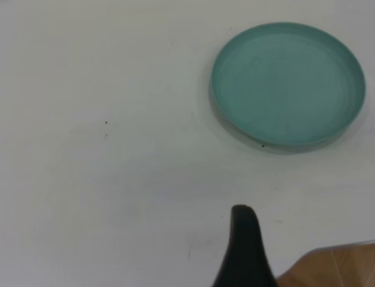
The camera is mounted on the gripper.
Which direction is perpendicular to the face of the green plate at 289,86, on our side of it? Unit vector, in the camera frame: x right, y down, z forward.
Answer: x=-0.06, y=-0.44, z=-0.89
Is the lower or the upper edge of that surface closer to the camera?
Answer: The lower edge
